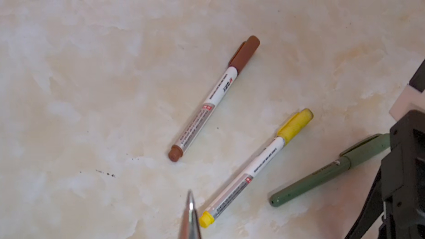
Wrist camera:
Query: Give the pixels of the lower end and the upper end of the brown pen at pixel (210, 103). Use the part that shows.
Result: (170, 160) and (256, 37)
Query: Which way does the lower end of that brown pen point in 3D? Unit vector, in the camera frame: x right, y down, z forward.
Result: (-0.47, 0.60, -0.65)
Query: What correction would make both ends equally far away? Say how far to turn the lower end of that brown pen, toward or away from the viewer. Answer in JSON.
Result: {"turn": "away", "degrees": 44}
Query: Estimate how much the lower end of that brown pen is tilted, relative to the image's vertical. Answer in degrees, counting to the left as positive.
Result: 35
